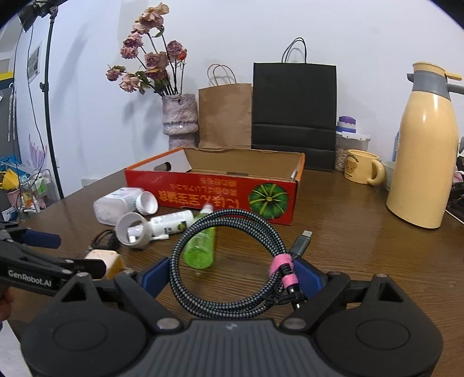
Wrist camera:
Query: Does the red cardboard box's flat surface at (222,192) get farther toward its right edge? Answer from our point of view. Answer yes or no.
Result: No.
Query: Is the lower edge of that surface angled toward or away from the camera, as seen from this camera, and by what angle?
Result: Away by 25°.
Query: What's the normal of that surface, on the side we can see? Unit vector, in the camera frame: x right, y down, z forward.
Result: x=-0.34, y=0.38, z=-0.86
